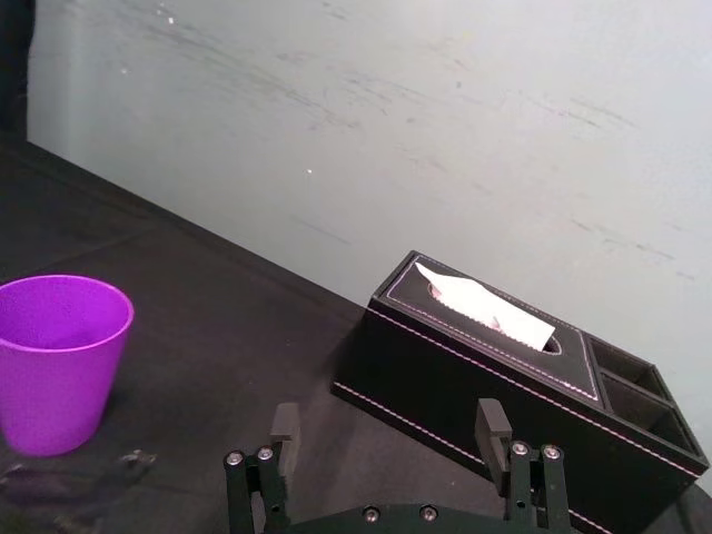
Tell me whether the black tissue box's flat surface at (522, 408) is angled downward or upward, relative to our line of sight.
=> downward
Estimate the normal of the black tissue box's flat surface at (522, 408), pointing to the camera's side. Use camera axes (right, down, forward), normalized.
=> x=-0.35, y=0.32, z=-0.88
